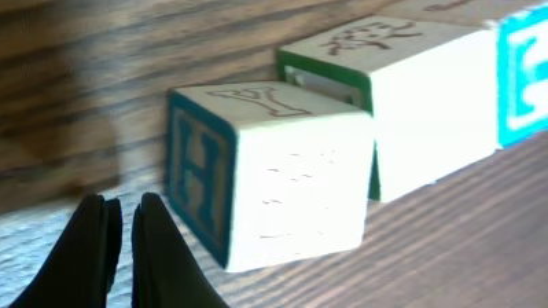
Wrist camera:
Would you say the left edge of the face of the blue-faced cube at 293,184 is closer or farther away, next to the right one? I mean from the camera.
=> closer
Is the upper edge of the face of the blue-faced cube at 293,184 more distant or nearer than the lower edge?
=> nearer
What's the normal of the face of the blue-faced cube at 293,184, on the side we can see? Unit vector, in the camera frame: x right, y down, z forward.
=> (0.53, 0.33, -0.78)
